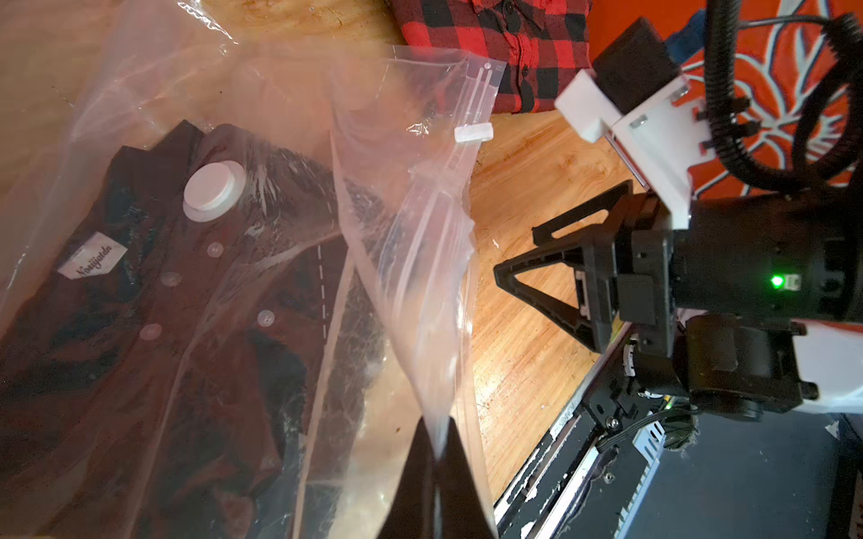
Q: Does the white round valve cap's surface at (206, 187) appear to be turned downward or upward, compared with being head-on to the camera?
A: up
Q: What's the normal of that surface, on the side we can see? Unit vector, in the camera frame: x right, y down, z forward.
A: x=0.07, y=-0.32, z=-0.94
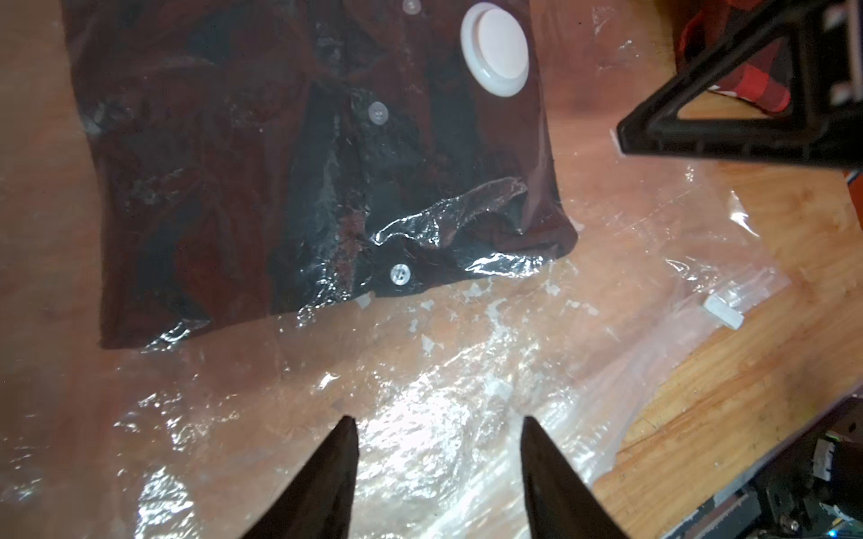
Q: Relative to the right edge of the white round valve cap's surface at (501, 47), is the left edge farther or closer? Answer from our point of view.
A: closer
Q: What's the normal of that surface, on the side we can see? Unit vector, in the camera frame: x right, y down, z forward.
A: x=0.48, y=-0.03, z=-0.88
